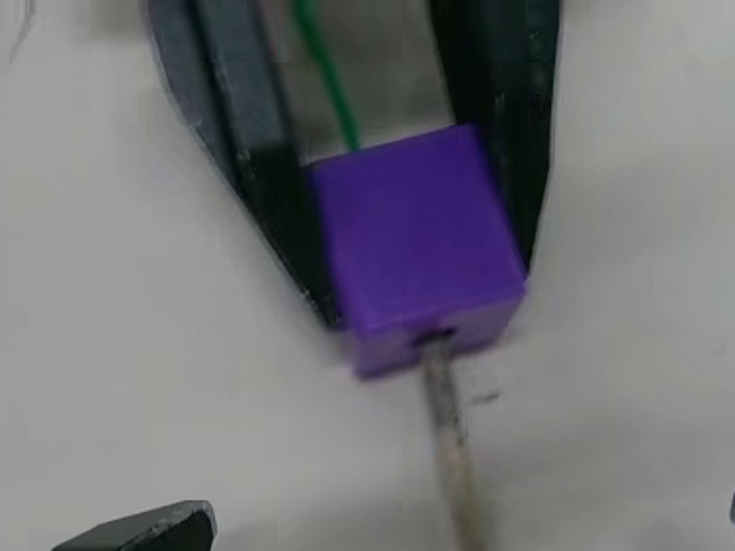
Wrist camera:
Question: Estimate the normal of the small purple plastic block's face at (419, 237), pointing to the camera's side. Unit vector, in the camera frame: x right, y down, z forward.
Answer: (-0.03, -0.33, -0.94)

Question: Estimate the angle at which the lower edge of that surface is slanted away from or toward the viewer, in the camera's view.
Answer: toward by 22°

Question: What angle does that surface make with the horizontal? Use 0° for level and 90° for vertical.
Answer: 8°

